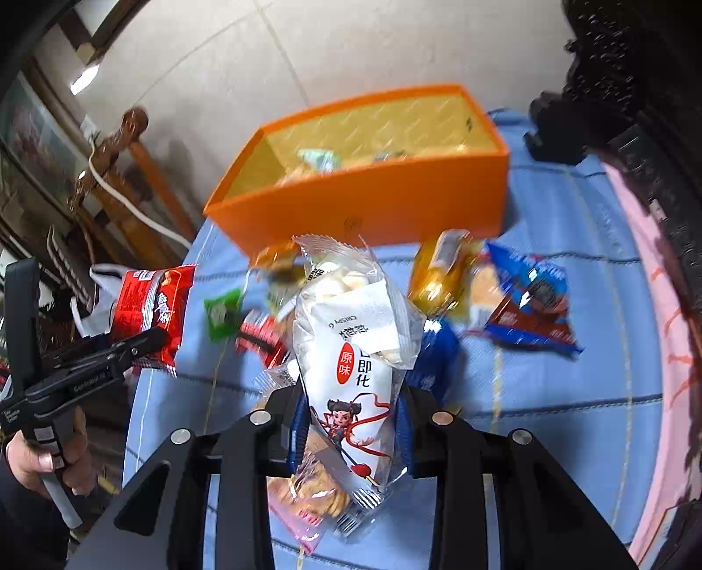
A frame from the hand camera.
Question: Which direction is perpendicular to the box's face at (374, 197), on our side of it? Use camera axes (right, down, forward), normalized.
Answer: (-0.10, 0.86, -0.51)

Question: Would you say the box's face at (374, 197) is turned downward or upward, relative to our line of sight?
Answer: down

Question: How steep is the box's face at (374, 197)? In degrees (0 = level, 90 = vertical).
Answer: 89°

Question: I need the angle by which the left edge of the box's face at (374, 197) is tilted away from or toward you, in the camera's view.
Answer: away by 4°

